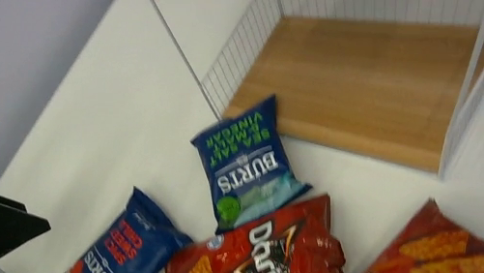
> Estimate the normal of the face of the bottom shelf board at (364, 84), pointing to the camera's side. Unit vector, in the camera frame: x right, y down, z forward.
[-0.31, -0.56, -0.77]
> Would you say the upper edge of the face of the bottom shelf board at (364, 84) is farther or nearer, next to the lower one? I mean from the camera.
farther
